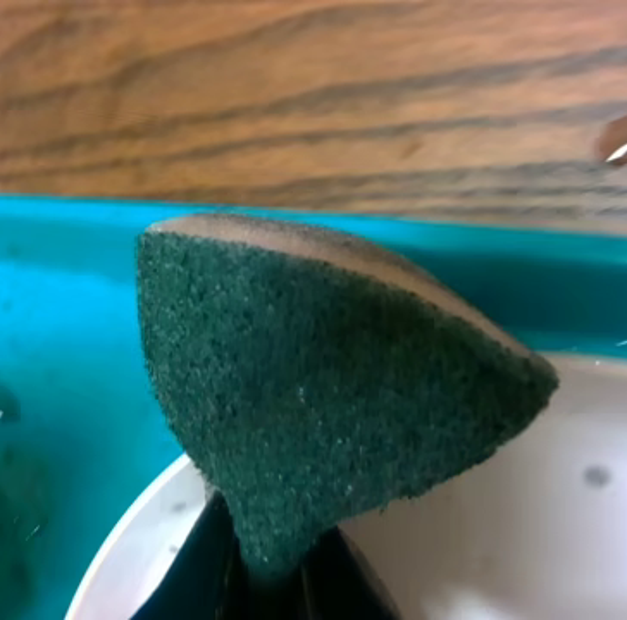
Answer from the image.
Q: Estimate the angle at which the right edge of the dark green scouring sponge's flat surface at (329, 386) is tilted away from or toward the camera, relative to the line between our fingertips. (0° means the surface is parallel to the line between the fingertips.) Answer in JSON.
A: {"direction": "toward", "degrees": 11}
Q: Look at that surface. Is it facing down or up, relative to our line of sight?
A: Down
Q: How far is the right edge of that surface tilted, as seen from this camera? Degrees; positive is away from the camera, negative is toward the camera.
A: -4
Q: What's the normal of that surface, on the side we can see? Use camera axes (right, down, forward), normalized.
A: [-0.10, 0.12, -0.99]
